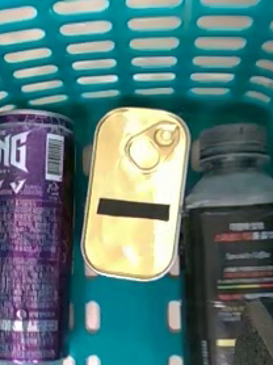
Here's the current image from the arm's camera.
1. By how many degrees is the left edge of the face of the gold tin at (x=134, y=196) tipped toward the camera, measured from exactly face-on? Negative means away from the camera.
1
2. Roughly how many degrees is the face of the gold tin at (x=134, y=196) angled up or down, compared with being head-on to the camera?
Up by 7 degrees
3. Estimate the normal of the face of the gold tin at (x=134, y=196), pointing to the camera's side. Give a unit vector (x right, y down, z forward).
x=0.03, y=-0.15, z=-0.99
